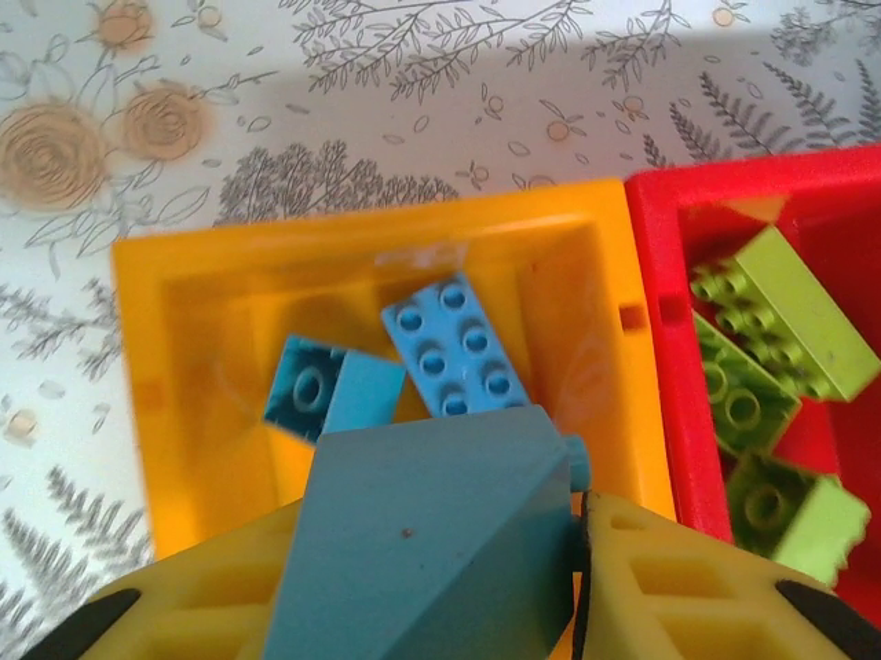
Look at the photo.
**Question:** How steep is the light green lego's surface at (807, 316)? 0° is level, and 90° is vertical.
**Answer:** 3°

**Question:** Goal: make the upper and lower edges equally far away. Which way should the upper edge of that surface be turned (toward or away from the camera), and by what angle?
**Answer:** turn it toward the camera by 2°

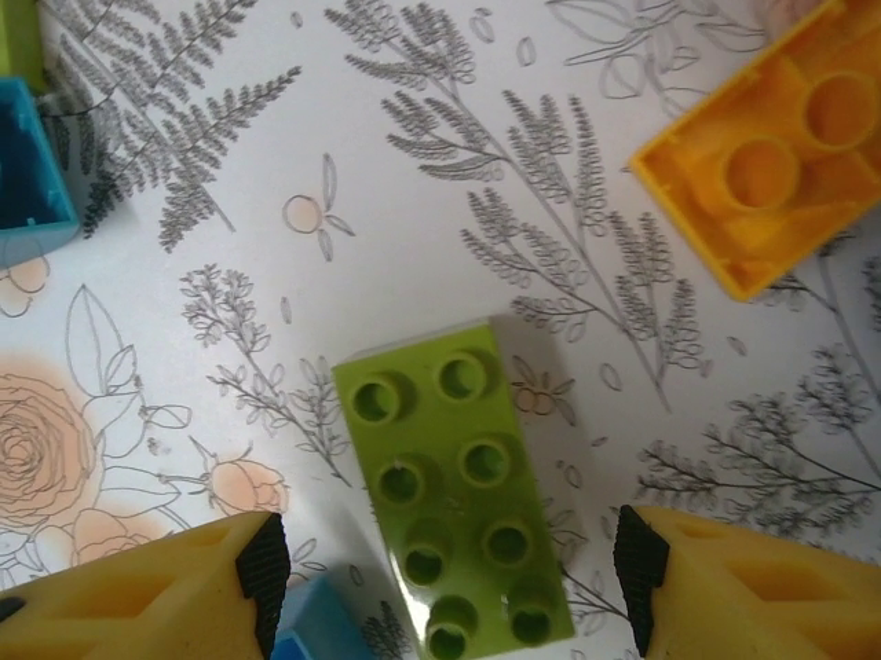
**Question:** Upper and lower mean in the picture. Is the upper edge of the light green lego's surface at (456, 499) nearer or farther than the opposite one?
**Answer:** nearer

